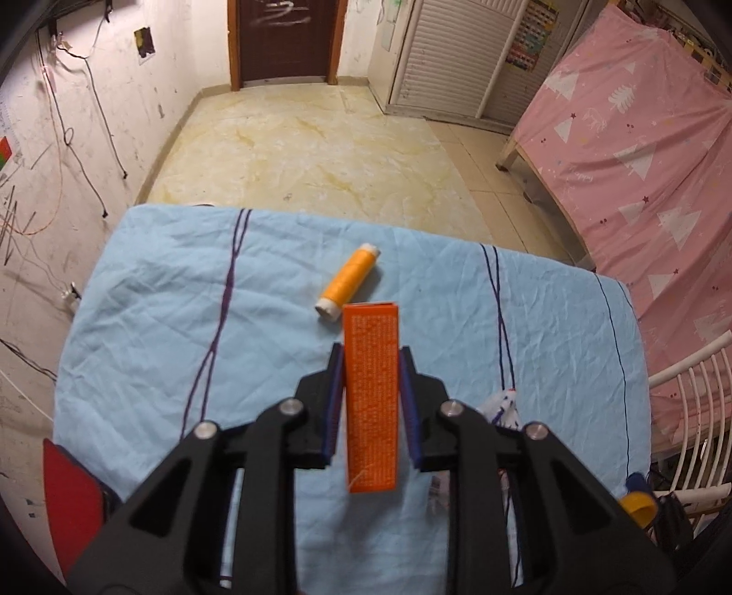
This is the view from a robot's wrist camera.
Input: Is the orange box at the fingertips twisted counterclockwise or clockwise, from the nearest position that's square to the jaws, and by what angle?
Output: 0 deg
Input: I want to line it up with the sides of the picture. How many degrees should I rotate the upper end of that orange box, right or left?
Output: 0 deg
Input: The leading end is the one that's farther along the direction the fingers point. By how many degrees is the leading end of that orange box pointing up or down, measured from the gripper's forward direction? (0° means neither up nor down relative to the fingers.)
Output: up by 75 deg
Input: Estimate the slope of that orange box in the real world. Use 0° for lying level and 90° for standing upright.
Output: 28 deg
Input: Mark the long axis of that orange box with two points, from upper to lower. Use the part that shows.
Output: (372, 303) and (371, 492)
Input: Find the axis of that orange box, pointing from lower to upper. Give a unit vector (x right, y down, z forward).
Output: [0.00, -1.00, -0.03]
